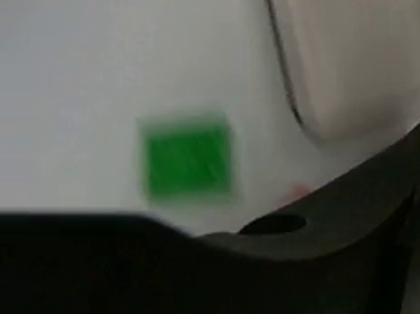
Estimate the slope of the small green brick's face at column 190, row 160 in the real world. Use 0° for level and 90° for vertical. 2 degrees
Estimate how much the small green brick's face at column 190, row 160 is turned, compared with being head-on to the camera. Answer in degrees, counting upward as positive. 11
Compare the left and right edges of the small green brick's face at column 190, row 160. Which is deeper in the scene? the left edge
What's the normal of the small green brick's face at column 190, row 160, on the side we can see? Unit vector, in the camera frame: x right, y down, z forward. x=-0.27, y=-0.18, z=-0.95
